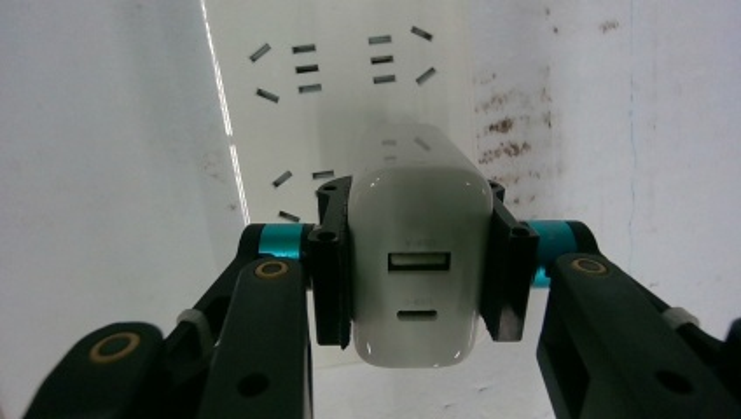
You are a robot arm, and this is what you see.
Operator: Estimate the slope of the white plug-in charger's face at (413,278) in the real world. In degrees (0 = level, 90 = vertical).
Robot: 8 deg.
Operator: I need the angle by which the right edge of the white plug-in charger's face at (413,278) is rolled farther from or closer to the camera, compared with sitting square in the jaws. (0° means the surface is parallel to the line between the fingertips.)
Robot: Farther by 1 deg.
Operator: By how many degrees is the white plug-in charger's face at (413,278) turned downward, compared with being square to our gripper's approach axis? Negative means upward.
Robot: 1
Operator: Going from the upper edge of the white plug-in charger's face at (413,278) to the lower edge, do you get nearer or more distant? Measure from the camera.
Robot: More distant.
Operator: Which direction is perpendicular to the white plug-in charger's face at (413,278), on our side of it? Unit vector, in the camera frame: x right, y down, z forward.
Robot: x=0.02, y=0.33, z=-0.94
